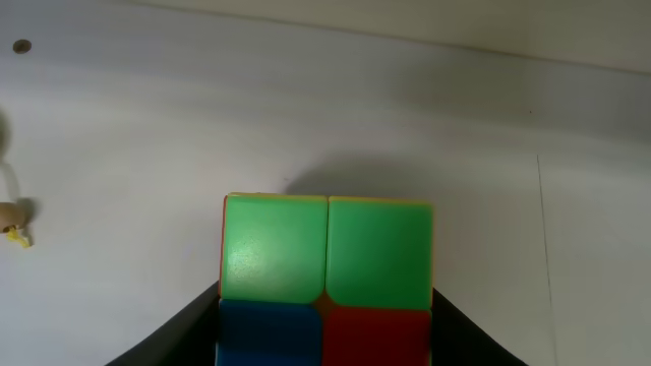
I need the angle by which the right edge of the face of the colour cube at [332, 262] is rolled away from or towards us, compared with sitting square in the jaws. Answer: 2 deg towards.
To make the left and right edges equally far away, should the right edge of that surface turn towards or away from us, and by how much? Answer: Turn it 1 deg away from us.
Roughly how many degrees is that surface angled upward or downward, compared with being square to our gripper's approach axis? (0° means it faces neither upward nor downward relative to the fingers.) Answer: 35 deg up.
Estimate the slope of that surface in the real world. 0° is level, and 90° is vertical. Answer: 14 deg.
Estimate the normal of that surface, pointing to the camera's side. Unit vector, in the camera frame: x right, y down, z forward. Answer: (-0.03, -0.13, -0.99)
